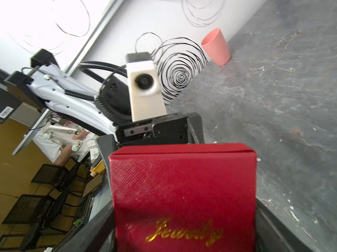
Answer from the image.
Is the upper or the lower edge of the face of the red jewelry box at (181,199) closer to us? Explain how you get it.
Normal (right, down, forward): [-0.12, 0.07, -0.99]
Result: Upper

